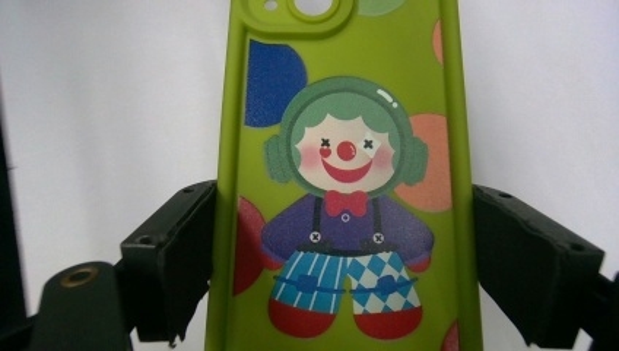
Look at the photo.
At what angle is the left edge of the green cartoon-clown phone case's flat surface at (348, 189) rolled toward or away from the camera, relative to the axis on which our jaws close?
2° away
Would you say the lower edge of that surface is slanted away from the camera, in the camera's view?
no
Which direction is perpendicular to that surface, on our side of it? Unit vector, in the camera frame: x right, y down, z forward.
[-0.02, -0.20, -0.98]
